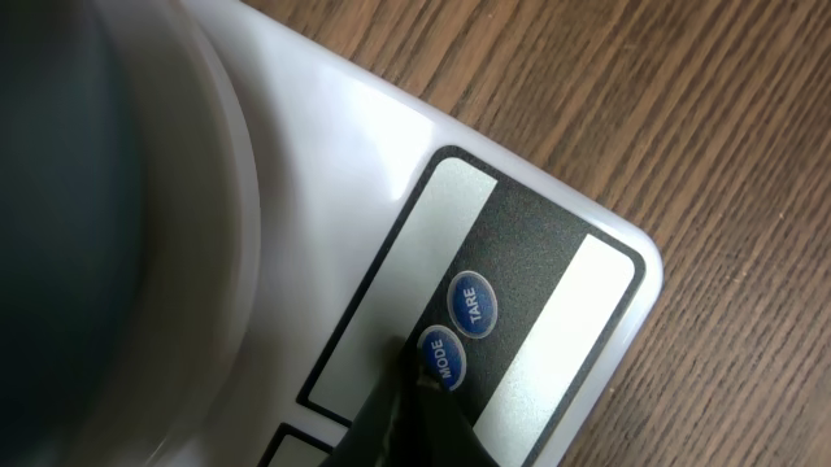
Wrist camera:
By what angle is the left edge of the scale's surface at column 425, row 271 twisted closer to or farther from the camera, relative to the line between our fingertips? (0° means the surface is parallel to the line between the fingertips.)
closer to the camera by 1°
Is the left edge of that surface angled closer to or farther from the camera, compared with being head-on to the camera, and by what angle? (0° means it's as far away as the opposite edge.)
closer to the camera by 2°
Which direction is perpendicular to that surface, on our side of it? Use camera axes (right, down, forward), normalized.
x=0.01, y=0.05, z=-1.00
